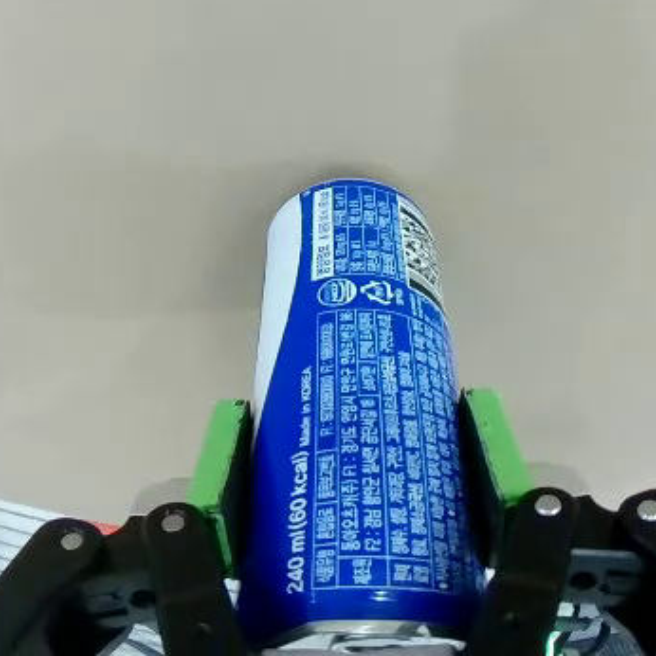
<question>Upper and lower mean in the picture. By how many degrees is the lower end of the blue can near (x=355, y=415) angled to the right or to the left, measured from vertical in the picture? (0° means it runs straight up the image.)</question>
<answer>1 degree left</answer>
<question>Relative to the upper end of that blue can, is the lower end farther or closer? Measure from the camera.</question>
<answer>Closer</answer>
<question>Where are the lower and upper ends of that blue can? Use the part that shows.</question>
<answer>(x=347, y=649) and (x=358, y=180)</answer>
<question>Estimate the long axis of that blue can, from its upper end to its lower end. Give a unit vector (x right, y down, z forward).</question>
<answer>[-0.04, 0.67, -0.74]</answer>
